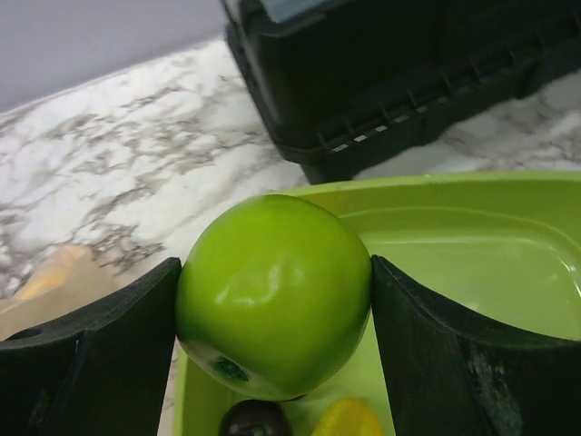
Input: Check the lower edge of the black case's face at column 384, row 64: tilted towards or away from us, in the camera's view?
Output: Away from us
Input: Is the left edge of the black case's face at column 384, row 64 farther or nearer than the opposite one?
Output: Nearer
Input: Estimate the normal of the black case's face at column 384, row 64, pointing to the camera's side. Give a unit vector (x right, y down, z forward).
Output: [0.31, 0.76, -0.57]
